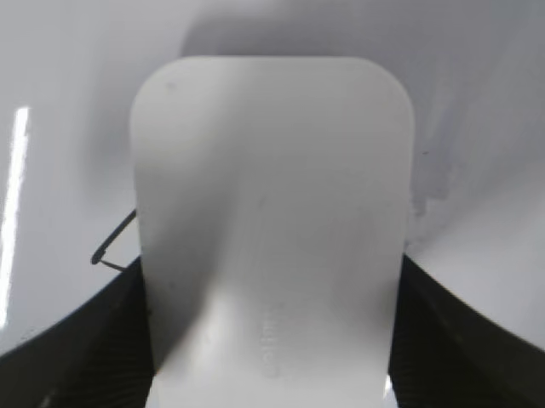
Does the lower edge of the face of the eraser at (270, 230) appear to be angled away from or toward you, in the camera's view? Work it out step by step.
Normal (right, down, forward): x=-0.02, y=0.29, z=-0.96
Result: away
